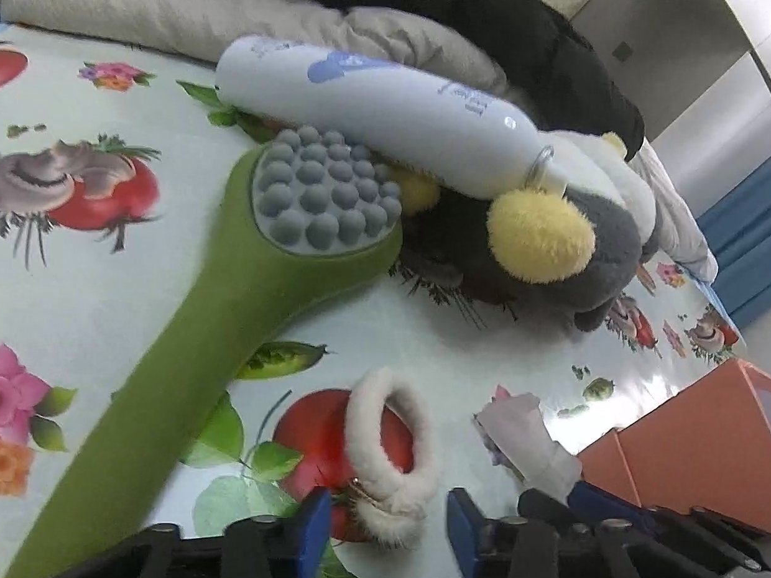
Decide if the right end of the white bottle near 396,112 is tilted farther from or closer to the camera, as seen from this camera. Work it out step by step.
Ends: right 564,189; left 218,62
Axis, left to right (right, down, forward): (0.85, 0.46, -0.24)
Result: Closer to the camera
